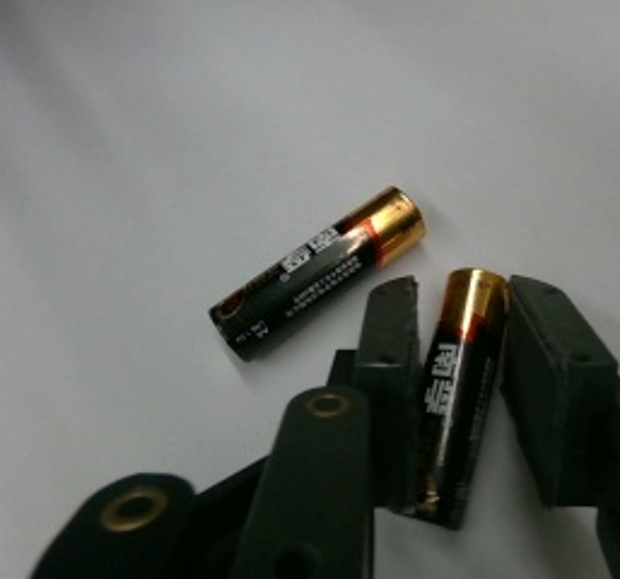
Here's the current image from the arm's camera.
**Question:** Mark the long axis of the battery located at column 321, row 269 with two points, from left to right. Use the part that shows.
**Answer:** column 223, row 337 and column 415, row 204

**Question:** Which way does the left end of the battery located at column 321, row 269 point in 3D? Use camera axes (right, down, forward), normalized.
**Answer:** x=-0.81, y=0.58, z=-0.08

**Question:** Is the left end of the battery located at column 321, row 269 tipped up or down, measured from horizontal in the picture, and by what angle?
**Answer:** 35 degrees down

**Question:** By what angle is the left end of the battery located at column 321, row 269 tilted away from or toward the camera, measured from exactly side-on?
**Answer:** 7 degrees toward the camera

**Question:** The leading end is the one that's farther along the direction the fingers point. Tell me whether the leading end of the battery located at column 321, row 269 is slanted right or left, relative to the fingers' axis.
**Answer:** right

